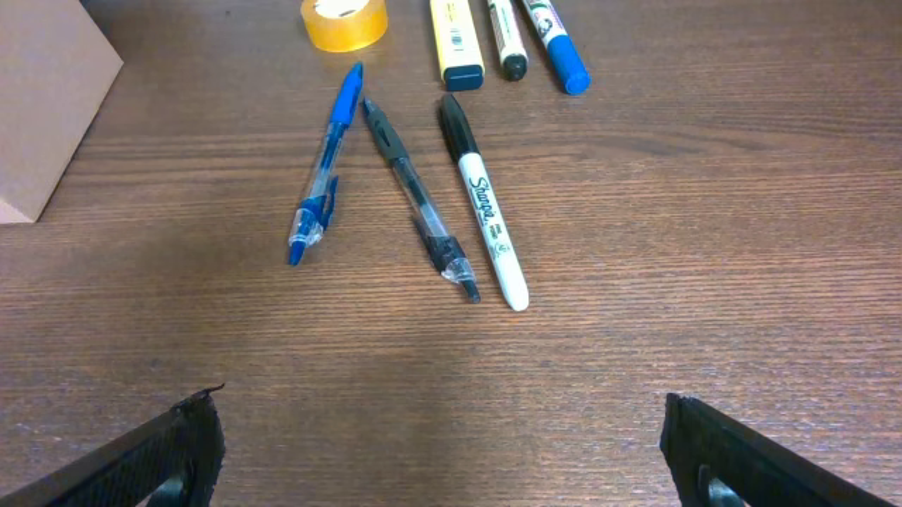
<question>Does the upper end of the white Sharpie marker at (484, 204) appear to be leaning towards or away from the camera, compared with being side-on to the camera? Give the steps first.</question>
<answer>Ends: upper (444, 95); lower (523, 310)
Axis, lower to upper (right, down, forward): [-0.25, -0.84, 0.49]
Result: away</answer>
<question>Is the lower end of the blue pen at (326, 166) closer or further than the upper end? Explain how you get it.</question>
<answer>Ends: lower (298, 267); upper (356, 62)
Axis, upper to lower (right, down, forward): [-0.08, 0.87, -0.49]
Result: closer</answer>
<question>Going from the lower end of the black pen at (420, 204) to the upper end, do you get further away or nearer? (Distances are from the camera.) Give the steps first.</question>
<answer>Ends: upper (366, 97); lower (473, 304)
Axis, lower to upper (right, down, forward): [-0.41, -0.78, 0.48]
Result: further away</answer>
